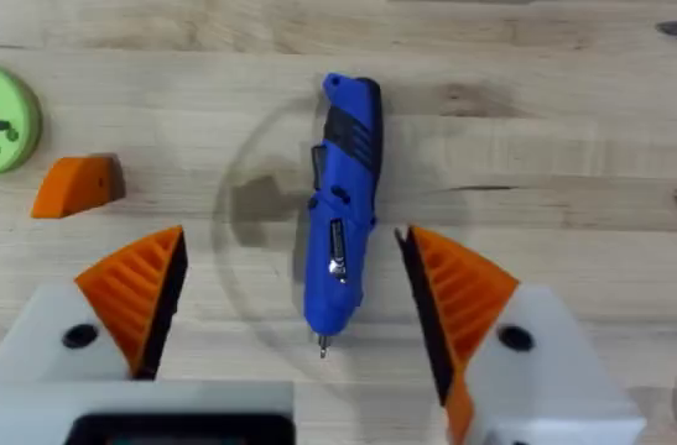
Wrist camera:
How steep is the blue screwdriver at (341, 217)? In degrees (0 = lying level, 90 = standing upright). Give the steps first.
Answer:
Ends: upper (359, 75); lower (323, 358)
Axis, lower to upper (right, down, forward): x=0.12, y=-0.99, z=-0.08
Up: x=0.11, y=0.16, z=-0.98
Result: 3°
